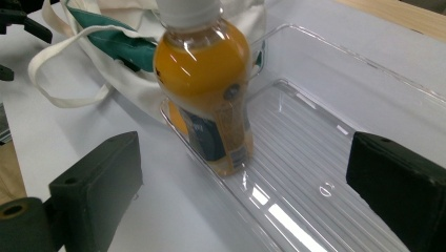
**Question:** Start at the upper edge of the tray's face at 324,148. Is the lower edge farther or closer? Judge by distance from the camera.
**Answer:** closer

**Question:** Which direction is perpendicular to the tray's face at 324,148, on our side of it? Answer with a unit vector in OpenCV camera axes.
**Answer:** x=-0.11, y=-0.55, z=-0.83

